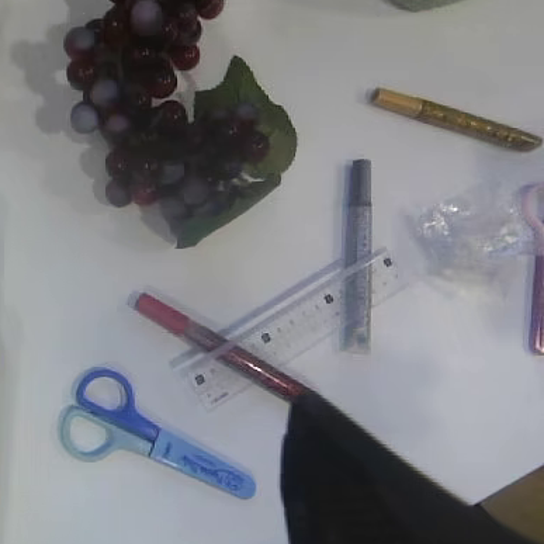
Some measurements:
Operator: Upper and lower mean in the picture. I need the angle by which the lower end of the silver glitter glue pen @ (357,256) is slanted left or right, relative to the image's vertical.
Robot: 1 degree left.
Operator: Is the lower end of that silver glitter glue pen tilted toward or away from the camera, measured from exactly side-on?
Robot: Toward the camera.
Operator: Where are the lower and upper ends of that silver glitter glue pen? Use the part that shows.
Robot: (356,352) and (359,159)
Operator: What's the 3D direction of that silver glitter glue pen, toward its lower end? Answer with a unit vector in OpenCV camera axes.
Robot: x=-0.04, y=0.97, z=-0.25
